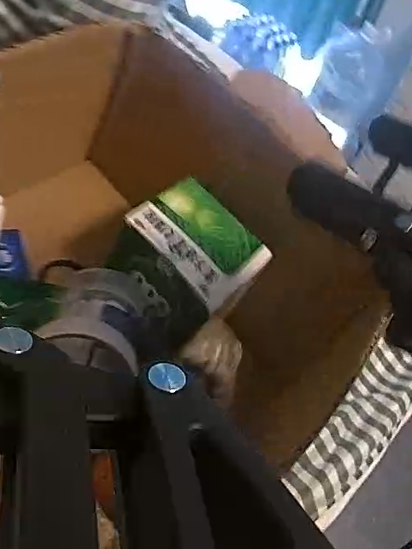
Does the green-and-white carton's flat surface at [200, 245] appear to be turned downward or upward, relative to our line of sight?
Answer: Up.
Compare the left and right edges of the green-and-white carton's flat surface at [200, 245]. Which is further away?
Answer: Right.
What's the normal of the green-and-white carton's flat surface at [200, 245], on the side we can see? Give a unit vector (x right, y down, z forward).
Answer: [0.39, -0.55, -0.74]
